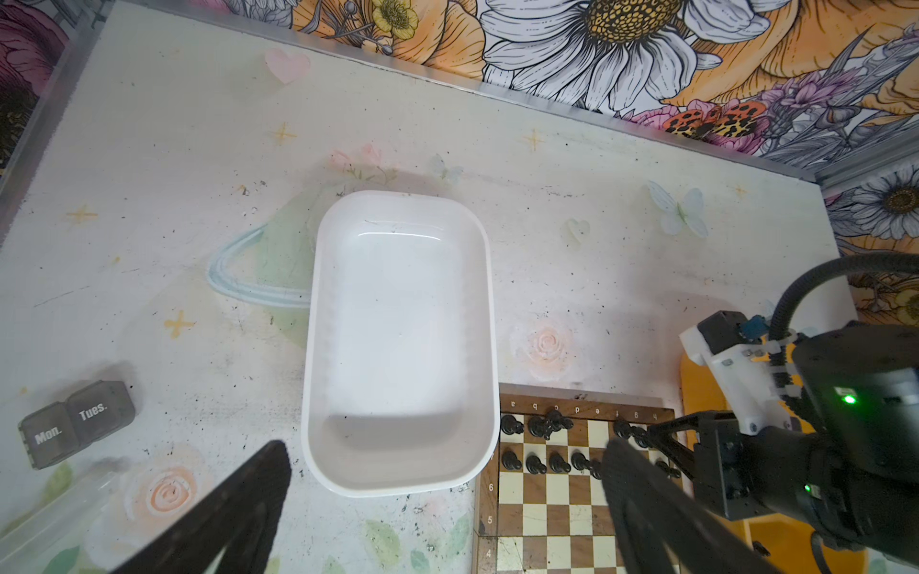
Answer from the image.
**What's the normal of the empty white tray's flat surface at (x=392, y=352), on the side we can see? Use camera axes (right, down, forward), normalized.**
x=0.26, y=-0.24, z=-0.93

